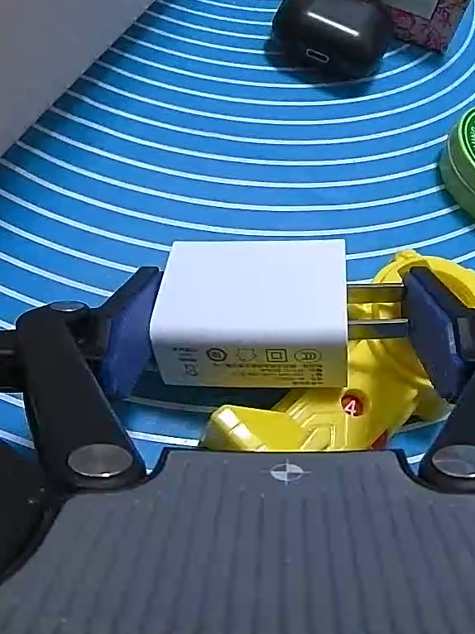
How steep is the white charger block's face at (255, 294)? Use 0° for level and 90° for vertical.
18°
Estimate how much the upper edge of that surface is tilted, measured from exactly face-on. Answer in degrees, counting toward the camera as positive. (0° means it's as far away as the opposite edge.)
-39
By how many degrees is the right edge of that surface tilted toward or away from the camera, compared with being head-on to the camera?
5° toward
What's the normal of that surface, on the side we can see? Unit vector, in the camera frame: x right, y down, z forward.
x=-0.08, y=-0.60, z=-0.79
